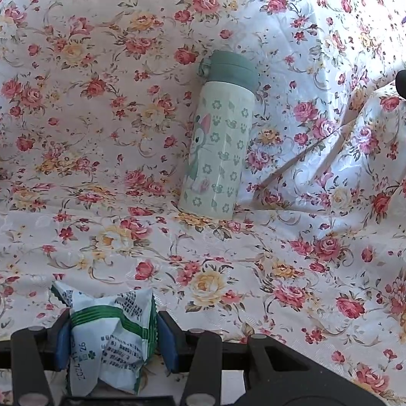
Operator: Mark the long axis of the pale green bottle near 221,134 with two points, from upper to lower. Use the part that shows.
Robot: 235,52 and 201,216
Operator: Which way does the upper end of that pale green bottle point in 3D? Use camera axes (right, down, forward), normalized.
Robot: [0.26, -0.96, -0.13]
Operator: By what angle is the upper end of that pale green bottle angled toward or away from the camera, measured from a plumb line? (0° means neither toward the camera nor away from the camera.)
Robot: 17° away from the camera
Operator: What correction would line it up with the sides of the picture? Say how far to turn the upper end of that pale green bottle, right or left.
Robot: turn it 12° left
